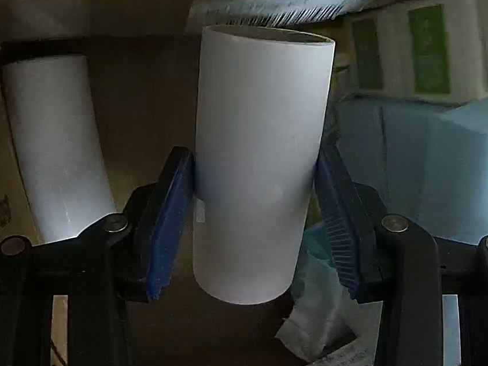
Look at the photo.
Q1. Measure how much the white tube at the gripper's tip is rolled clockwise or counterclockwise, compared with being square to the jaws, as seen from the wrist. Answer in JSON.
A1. {"direction": "clockwise", "degrees": 5}

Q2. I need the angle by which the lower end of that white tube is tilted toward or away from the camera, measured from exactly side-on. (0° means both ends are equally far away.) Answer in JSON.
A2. {"direction": "away", "degrees": 32}

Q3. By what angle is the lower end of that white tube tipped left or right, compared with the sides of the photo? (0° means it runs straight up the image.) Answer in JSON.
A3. {"direction": "left", "degrees": 6}

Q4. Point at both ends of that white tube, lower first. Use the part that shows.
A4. (x=241, y=305) and (x=268, y=28)

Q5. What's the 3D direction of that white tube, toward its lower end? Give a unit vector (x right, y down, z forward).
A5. (-0.07, 0.87, 0.49)

